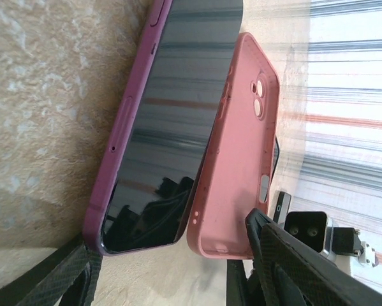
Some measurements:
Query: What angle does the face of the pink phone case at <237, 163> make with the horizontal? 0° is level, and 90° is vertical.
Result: 12 degrees
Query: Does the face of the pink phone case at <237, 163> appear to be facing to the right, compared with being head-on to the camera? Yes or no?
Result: Yes
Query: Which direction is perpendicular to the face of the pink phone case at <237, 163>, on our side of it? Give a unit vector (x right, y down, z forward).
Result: x=0.81, y=0.04, z=-0.59
